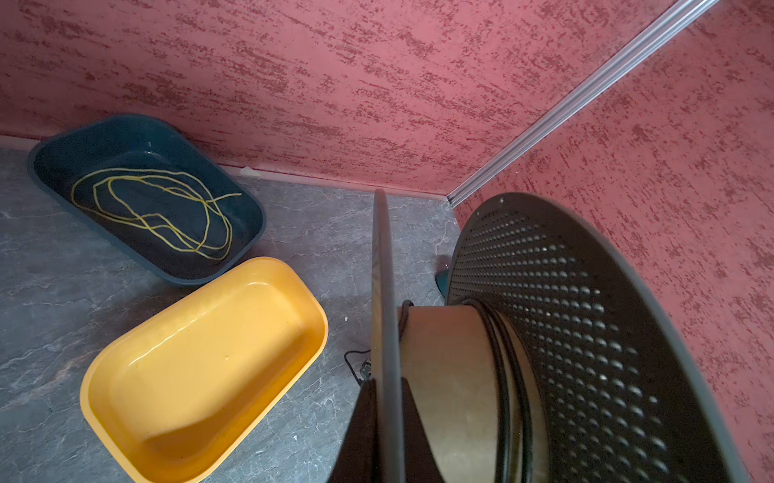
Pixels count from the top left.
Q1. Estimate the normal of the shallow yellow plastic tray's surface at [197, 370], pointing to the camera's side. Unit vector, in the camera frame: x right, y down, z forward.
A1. [0.55, -0.43, -0.71]

